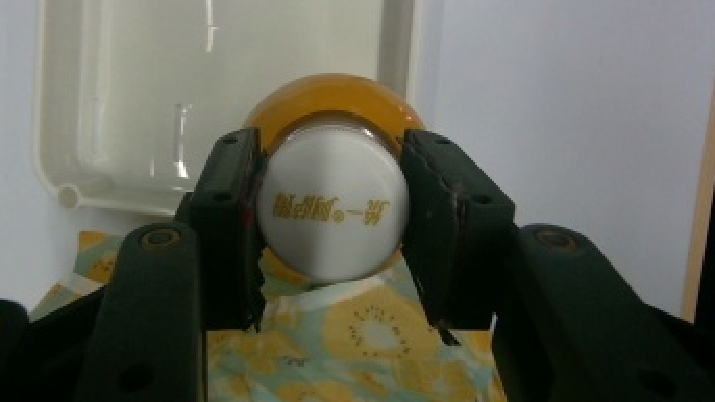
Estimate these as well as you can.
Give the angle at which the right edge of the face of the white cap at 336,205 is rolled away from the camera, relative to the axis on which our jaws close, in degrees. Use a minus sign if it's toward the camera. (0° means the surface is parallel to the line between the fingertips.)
-2
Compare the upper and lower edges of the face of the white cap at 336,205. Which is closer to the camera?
upper
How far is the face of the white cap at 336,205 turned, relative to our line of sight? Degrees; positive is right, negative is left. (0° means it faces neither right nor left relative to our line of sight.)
3
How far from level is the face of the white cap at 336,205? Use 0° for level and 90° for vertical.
5°
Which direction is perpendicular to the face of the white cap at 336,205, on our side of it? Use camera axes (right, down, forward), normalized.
(0.10, 0.21, -0.97)
